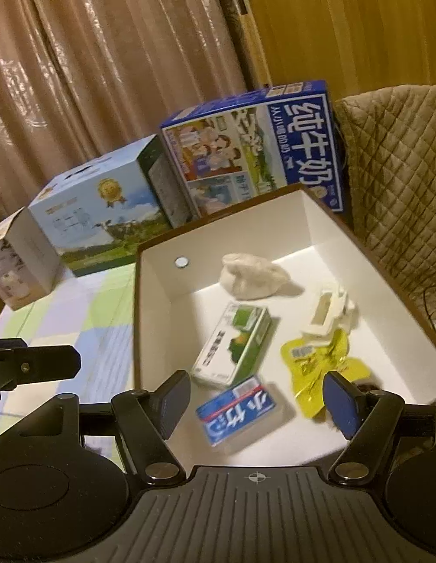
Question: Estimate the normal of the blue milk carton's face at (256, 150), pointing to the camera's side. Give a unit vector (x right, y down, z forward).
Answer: x=-0.25, y=0.71, z=-0.66

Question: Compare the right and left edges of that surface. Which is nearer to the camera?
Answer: The right edge

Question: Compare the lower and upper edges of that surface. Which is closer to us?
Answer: The upper edge

